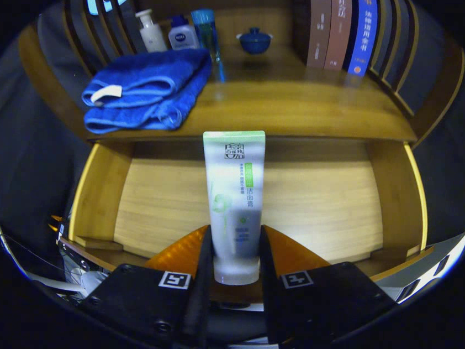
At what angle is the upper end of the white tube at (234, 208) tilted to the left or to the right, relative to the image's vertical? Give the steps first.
Ends: upper (234, 131); lower (235, 285)
Result: left by 1 degree
